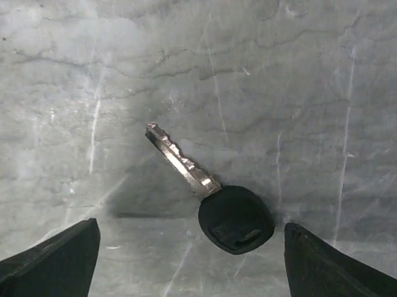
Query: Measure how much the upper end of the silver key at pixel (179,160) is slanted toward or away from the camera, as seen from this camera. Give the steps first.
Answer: Ends: upper (146,125); lower (213,195)
Axis, lower to upper (right, down, forward): x=-0.66, y=-0.72, z=-0.23
Result: Toward by 13°.
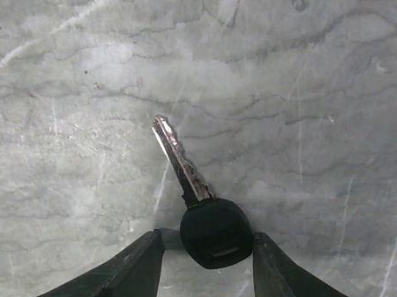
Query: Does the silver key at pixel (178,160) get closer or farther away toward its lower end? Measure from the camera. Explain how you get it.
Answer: Ends: lower (201,203); upper (155,116)
Axis, upper to lower (right, down, forward): x=0.43, y=0.86, z=0.28
Result: Farther away.
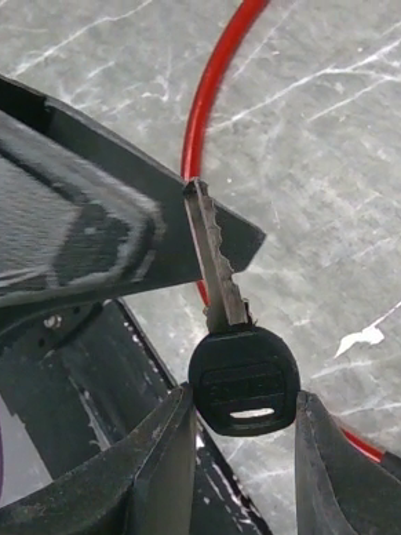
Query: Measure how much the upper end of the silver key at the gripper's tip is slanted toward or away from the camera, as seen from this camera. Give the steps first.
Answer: Ends: upper (190,179); lower (233,328)
Axis, lower to upper (right, down, forward): x=-0.26, y=-0.94, z=0.21
Result: Away by 13°.
